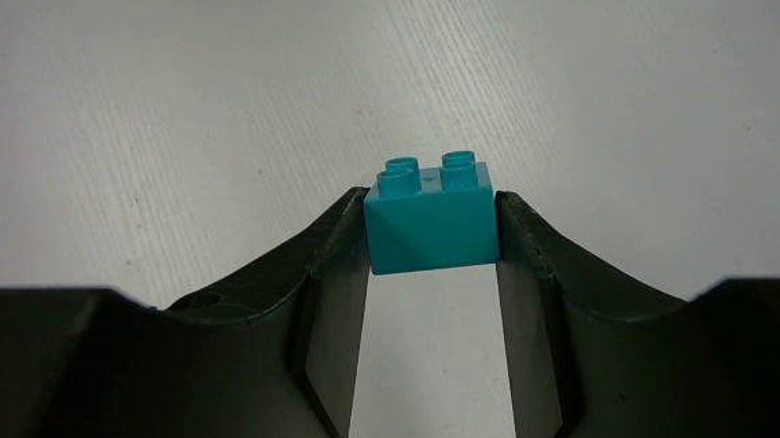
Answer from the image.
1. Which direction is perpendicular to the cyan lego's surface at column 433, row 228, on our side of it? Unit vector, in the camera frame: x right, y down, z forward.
[-0.13, 0.36, -0.92]
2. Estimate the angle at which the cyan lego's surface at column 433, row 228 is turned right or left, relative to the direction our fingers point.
left by 3 degrees
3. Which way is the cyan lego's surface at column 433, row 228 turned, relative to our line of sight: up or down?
down
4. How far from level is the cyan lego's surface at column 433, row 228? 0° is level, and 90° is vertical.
27 degrees
